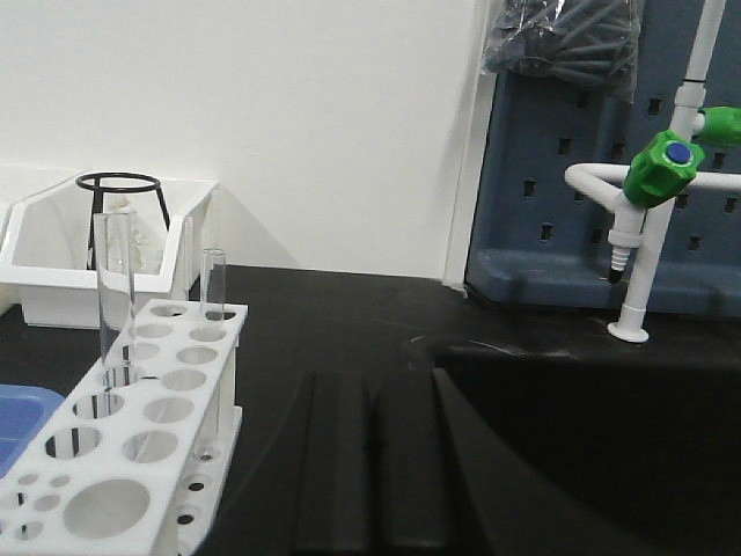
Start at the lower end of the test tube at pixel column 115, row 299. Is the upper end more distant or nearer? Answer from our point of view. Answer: Nearer.
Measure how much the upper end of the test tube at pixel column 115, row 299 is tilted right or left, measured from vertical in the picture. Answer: Left by 3°.
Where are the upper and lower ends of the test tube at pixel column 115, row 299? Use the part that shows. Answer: column 111, row 213 and column 119, row 386
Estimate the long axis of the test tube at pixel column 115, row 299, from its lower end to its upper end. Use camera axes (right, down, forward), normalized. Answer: [0.11, -0.92, -0.37]
